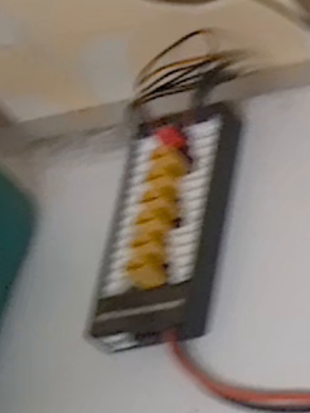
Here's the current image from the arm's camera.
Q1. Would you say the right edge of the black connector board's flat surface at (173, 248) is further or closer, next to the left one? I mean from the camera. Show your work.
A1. Normal (right, down, forward): x=-0.60, y=-0.57, z=-0.56
Result: closer

